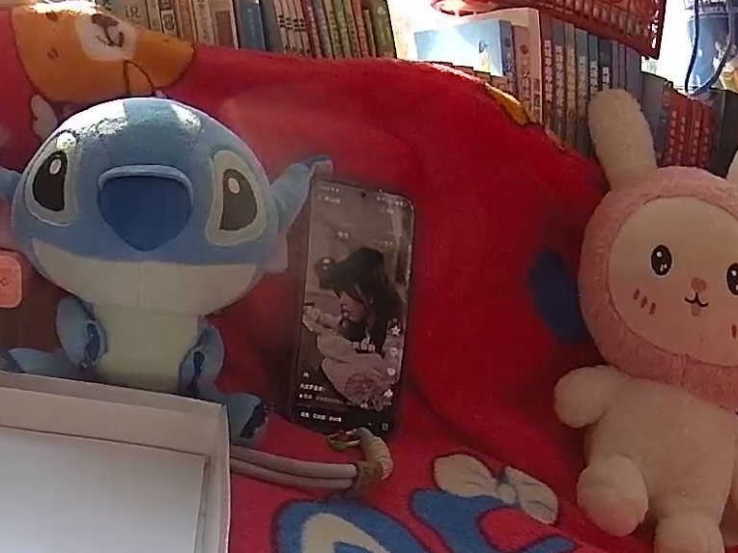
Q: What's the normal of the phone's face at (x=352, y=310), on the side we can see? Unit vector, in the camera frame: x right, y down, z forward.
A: [0.31, -0.11, -0.94]
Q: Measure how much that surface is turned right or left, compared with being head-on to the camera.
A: 17 degrees right
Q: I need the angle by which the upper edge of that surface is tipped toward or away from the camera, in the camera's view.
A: 4 degrees away
